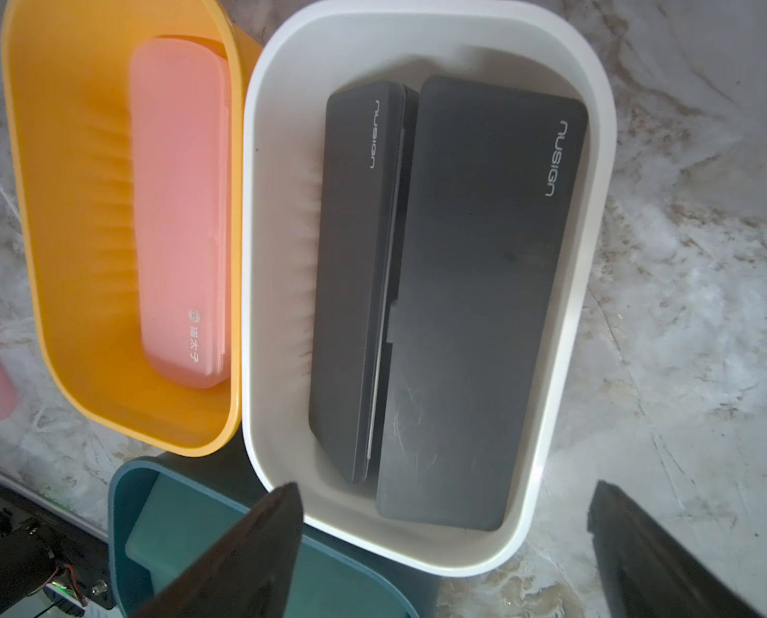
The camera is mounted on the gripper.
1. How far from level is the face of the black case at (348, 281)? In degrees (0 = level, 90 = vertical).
32 degrees
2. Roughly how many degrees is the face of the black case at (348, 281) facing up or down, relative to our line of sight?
down by 2 degrees
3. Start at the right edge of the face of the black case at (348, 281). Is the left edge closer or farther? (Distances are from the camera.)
farther
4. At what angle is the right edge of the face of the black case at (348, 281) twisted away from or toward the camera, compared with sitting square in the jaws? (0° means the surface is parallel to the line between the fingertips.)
toward the camera by 46 degrees
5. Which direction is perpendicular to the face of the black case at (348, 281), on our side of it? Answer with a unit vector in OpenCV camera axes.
(-0.84, 0.06, -0.54)
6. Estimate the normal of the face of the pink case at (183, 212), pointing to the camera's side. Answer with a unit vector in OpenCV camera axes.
(-0.42, 0.19, -0.89)
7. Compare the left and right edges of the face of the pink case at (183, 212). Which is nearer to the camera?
the right edge
